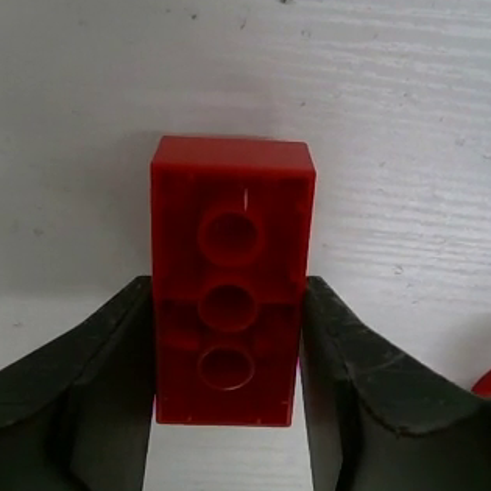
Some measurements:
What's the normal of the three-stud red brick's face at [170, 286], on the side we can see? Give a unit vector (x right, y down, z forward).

x=0.02, y=0.41, z=-0.91

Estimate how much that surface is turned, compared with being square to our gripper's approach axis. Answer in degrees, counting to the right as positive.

2

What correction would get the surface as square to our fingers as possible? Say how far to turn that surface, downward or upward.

Turn it down by 29 degrees.

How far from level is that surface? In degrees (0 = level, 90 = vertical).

2 degrees.

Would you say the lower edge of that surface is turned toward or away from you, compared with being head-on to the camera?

Away.

